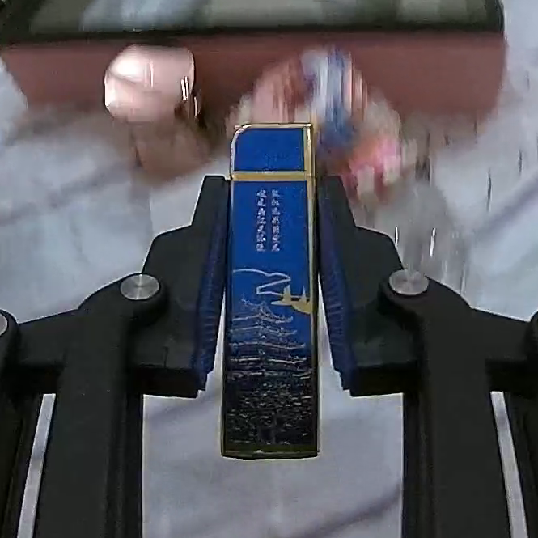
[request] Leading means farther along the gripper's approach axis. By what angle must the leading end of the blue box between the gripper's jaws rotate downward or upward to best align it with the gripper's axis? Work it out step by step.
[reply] Ends: upper (275, 124); lower (266, 458)
Axis, lower to upper (right, down, forward): [0.03, -0.98, 0.19]
Fingers: [0.00, -0.61, 0.79]
Result: turn it down by 41°
